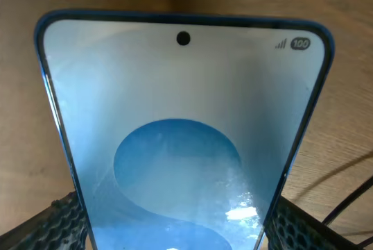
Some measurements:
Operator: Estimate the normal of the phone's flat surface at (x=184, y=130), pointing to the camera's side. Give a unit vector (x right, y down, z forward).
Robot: (0.00, 0.48, -0.88)
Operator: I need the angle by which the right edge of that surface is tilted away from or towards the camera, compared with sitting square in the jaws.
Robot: 1 degree towards
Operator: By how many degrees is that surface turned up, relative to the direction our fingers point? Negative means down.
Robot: -3
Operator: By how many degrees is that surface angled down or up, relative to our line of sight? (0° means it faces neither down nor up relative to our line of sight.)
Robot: 30 degrees down
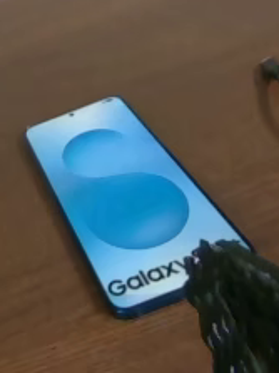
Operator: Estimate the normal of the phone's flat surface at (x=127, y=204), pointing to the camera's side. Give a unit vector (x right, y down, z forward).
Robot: (-0.11, -0.70, -0.71)
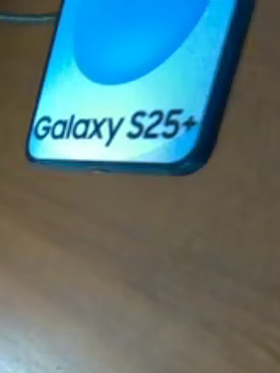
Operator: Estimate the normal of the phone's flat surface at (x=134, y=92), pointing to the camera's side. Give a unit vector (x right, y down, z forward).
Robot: (-0.55, -0.25, -0.80)
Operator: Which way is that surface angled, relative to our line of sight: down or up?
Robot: Up
